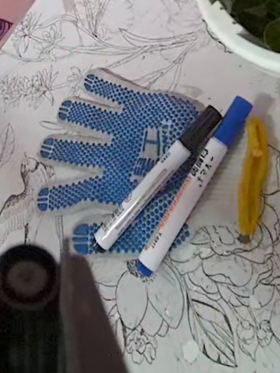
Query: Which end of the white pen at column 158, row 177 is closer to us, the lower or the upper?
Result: the upper end
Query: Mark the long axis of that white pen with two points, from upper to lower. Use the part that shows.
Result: column 216, row 110 and column 98, row 246
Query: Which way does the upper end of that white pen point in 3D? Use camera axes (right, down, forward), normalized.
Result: [0.67, -0.70, -0.25]
